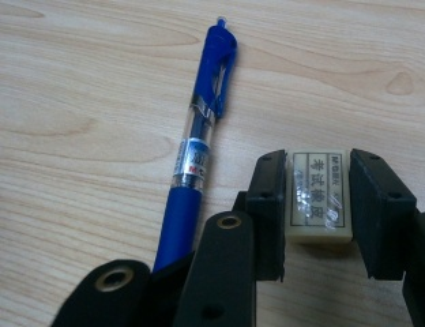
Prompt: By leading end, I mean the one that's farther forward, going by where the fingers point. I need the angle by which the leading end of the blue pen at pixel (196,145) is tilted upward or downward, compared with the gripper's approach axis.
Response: up by 45 degrees

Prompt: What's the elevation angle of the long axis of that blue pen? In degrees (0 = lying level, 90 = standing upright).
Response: 0 degrees

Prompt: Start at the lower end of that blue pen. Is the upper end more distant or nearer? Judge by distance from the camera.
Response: more distant

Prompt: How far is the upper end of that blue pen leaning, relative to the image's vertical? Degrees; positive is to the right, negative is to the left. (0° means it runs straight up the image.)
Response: 13

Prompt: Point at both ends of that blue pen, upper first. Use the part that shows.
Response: (225,19) and (168,271)

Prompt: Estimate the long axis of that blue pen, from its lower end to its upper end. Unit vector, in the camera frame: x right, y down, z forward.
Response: [0.16, -0.89, 0.43]

